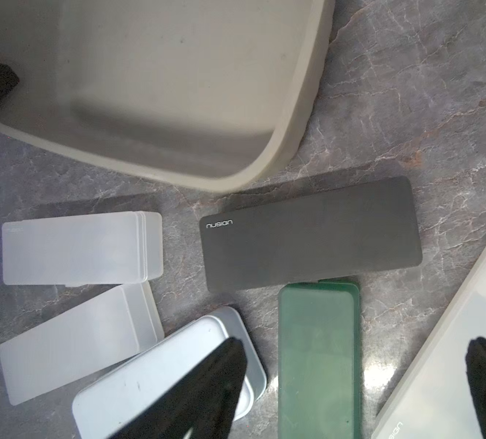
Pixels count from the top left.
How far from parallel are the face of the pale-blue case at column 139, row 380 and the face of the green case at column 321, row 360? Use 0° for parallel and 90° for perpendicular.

4°

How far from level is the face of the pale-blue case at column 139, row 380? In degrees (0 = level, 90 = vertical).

2°

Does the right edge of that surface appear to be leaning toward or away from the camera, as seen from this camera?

toward

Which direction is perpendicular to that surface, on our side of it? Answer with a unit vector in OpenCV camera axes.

(-0.59, 0.03, -0.81)

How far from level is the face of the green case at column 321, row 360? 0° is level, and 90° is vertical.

1°

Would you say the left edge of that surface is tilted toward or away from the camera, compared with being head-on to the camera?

away

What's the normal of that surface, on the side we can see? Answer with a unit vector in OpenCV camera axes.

(-0.56, -0.02, -0.83)

